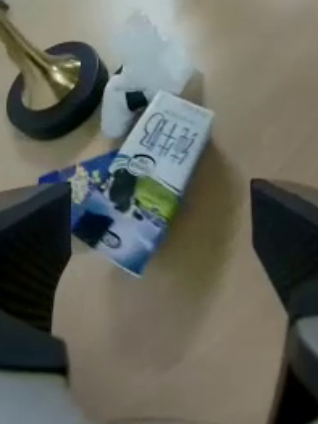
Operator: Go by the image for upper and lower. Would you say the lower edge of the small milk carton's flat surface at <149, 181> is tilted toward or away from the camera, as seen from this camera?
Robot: toward
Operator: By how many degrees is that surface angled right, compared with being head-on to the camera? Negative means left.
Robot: -2
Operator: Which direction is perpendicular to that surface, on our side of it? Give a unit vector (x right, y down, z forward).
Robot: [0.00, -0.11, -0.99]
